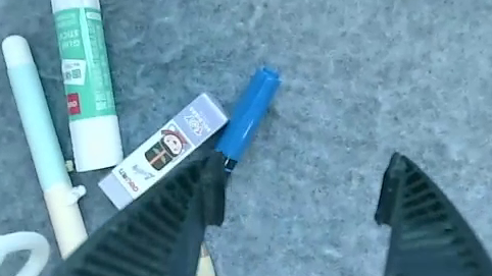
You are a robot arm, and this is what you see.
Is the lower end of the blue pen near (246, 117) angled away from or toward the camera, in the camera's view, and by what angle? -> 0 deg
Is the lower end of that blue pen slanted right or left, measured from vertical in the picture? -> Left
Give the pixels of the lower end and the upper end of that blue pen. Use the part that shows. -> (219, 168) and (272, 68)
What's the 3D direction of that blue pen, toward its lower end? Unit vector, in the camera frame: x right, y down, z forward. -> x=-0.47, y=0.88, z=0.03
